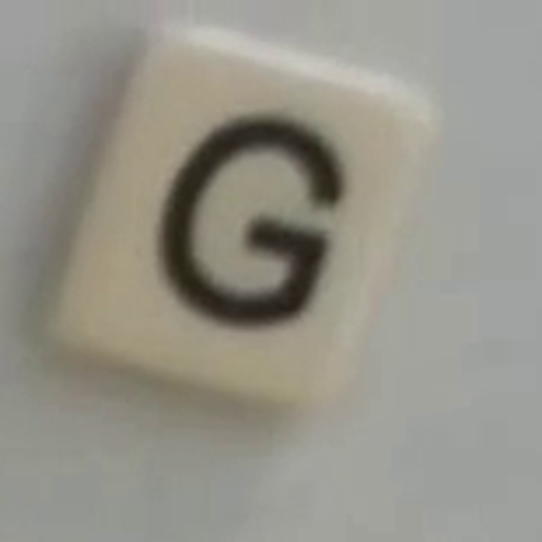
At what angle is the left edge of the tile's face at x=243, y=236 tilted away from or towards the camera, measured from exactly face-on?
16 degrees towards the camera.
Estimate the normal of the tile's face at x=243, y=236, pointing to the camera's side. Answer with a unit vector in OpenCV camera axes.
[0.29, -0.05, -0.96]
